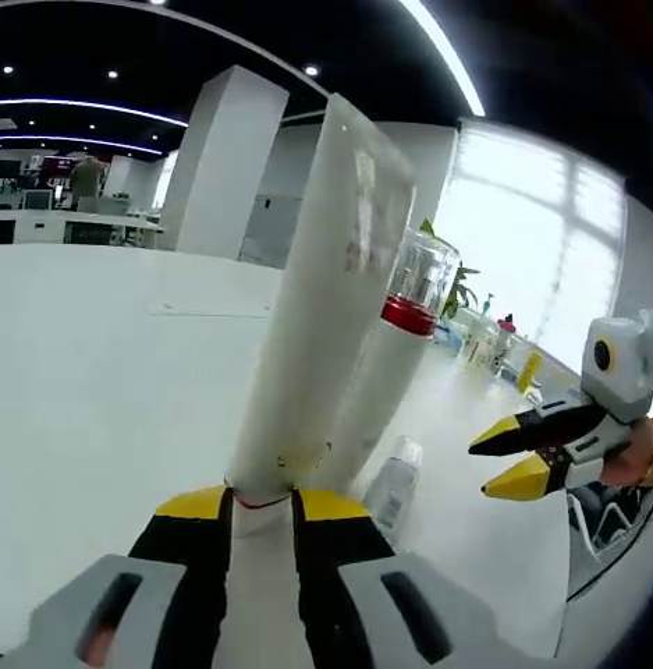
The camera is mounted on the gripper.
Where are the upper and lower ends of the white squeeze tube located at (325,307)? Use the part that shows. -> (379,105) and (253,507)
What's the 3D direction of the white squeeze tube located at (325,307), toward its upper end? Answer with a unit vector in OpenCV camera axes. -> [0.31, -0.92, -0.25]
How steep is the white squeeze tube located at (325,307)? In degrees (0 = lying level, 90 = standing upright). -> 88°
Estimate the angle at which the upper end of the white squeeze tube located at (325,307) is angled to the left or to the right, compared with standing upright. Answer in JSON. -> {"direction": "left", "degrees": 2}
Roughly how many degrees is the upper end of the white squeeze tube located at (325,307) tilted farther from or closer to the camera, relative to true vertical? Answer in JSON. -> {"direction": "farther", "degrees": 1}
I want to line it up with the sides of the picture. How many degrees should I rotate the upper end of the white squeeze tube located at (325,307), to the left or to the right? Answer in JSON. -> {"turn": "left", "degrees": 17}
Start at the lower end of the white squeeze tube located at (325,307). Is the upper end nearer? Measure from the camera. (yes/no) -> yes
